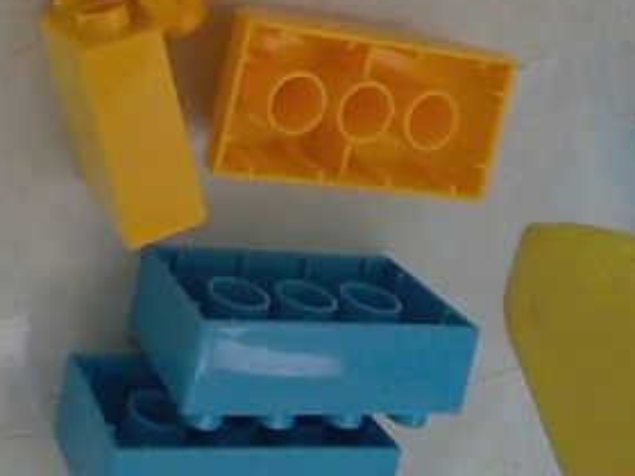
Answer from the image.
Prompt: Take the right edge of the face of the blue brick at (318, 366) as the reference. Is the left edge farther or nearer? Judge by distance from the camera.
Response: nearer

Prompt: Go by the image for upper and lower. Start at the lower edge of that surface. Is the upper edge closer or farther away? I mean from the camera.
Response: closer

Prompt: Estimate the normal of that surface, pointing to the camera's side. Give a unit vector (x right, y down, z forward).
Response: [0.49, 0.40, -0.77]

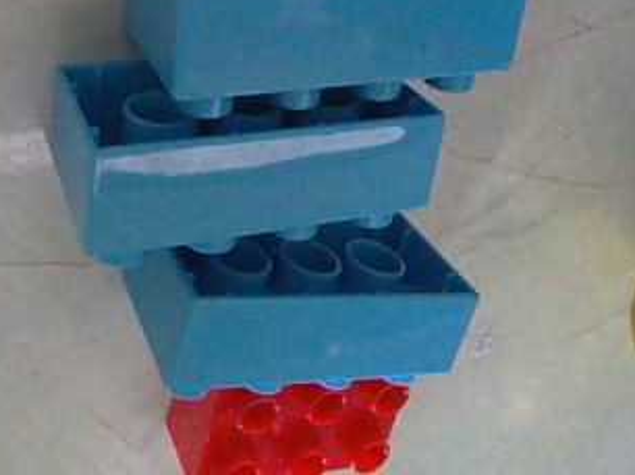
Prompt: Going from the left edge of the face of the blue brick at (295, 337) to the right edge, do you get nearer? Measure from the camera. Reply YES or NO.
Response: NO

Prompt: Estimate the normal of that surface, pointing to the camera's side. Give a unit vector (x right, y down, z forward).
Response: [0.44, 0.56, -0.71]

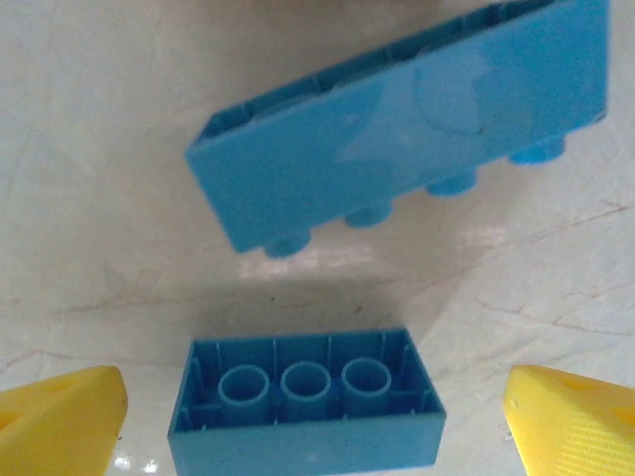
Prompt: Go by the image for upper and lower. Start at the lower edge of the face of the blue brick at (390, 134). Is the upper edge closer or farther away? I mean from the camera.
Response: closer

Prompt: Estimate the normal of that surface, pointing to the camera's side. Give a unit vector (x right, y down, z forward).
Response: [0.09, 0.46, -0.89]

